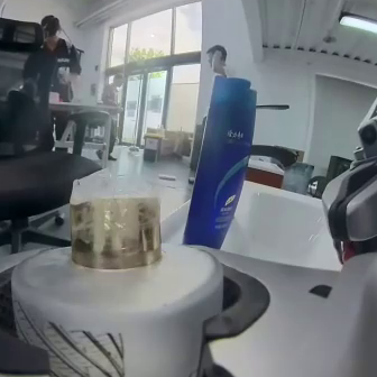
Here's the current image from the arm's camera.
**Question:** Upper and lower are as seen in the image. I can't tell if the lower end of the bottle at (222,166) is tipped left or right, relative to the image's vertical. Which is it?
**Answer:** left

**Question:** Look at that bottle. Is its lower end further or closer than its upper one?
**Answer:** further

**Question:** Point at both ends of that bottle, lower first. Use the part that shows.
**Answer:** (198,248) and (236,78)

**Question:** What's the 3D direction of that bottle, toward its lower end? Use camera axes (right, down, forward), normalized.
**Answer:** x=-0.21, y=0.93, z=0.30

